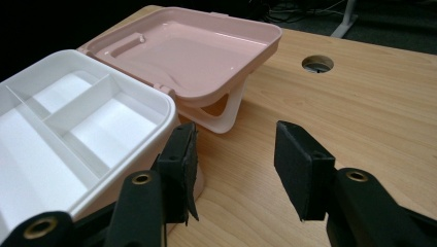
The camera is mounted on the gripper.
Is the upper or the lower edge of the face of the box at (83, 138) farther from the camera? Upper.
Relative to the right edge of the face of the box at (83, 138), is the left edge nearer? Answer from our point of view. No.
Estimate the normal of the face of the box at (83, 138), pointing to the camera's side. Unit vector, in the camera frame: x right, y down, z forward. [-0.17, -0.61, -0.77]
